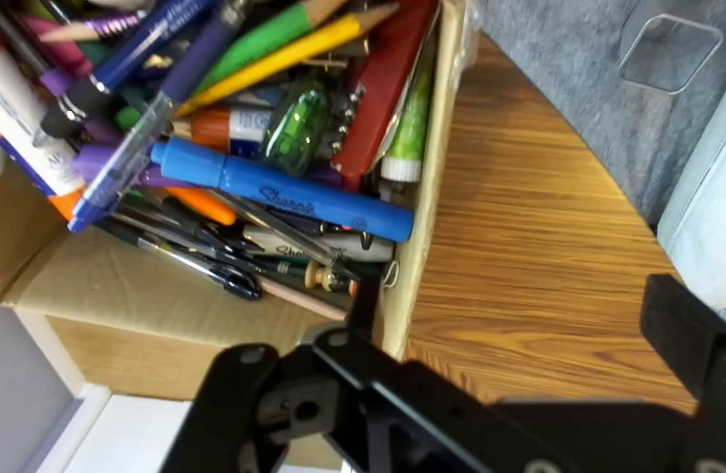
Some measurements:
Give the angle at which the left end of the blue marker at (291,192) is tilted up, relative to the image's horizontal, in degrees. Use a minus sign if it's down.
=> 17
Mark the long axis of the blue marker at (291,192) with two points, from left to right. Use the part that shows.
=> (151,149) and (411,229)
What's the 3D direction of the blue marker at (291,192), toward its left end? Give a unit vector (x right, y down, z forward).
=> [-0.93, -0.27, -0.24]
